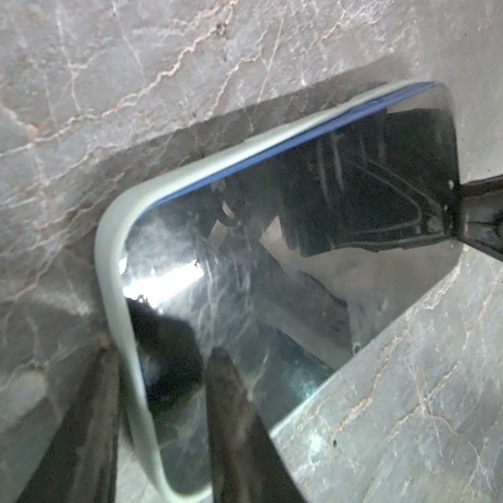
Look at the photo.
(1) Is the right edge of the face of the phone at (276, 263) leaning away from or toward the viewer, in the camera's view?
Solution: away
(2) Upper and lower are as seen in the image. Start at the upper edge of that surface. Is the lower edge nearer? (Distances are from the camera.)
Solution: no
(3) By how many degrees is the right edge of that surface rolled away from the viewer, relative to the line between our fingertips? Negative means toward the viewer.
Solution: 30
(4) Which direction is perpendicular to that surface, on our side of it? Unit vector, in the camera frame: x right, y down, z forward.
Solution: (0.68, 0.25, -0.69)
